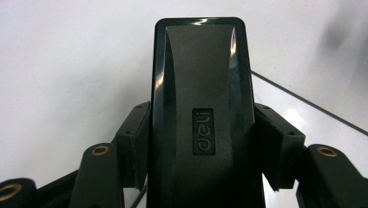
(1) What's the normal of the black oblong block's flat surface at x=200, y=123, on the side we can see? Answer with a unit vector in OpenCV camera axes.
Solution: (0.01, -0.27, -0.96)
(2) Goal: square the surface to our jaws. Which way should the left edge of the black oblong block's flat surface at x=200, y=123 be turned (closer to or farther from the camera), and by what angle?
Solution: turn it farther from the camera by 1 degree
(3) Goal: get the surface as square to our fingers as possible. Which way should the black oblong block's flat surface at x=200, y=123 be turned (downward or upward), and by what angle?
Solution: turn it down by 33 degrees
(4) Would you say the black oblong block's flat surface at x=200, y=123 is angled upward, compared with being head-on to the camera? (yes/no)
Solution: yes
